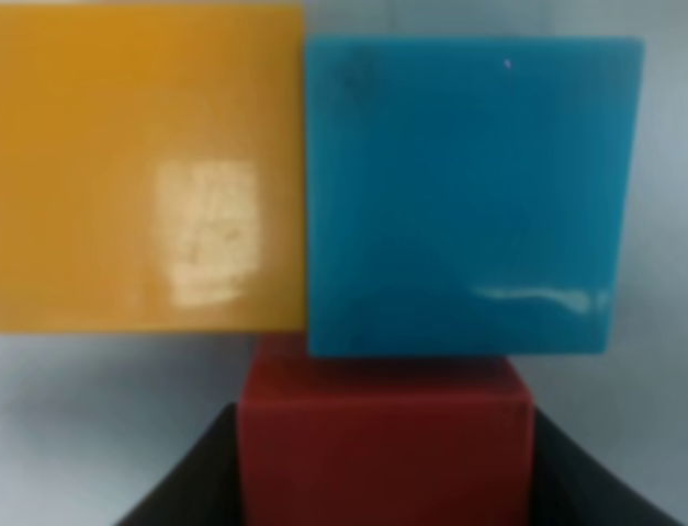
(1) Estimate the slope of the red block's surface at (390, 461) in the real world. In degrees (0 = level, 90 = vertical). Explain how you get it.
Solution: Normal (right, down, forward): (0.04, 0.20, -0.98)
Up: (0.00, 0.20, -0.98)
Result: 2°
